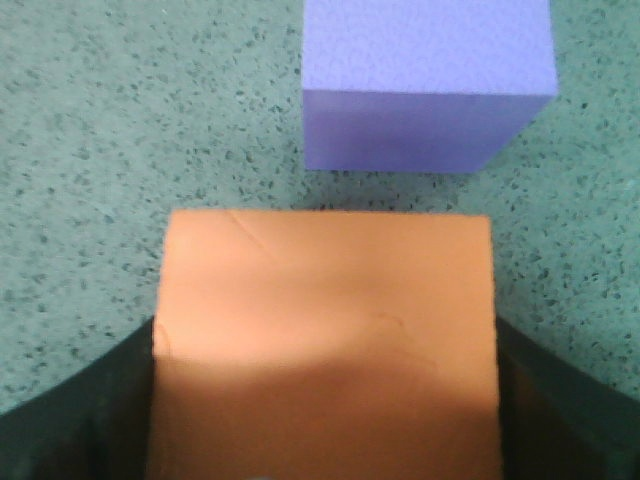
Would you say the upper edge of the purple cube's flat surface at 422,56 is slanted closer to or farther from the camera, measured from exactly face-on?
farther from the camera
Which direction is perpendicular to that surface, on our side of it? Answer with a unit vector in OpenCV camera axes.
[-0.01, -0.21, -0.98]
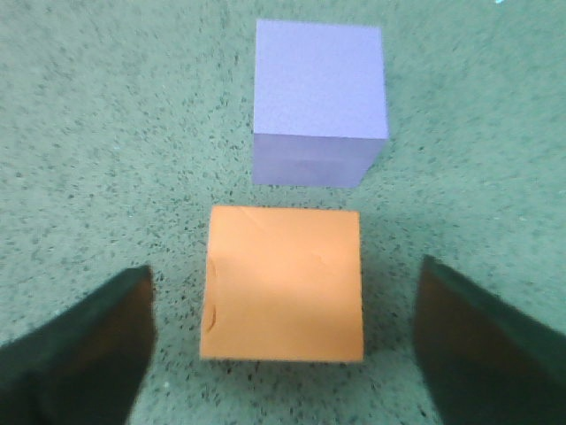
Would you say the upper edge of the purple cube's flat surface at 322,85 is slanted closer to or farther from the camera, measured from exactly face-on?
farther from the camera
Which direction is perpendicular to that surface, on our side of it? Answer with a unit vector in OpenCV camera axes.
[0.05, -0.30, -0.95]
